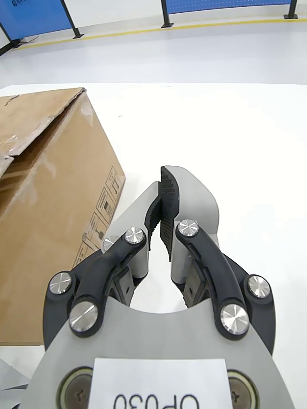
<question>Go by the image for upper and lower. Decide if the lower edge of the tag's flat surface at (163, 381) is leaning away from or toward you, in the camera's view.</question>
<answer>toward</answer>
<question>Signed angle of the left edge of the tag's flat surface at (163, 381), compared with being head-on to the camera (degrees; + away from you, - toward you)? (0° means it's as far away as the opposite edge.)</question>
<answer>0</answer>
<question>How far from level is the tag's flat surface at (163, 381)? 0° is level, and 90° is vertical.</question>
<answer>22 degrees</answer>
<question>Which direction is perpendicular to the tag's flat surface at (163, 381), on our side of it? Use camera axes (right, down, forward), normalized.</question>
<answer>x=-0.03, y=-0.77, z=-0.64</answer>
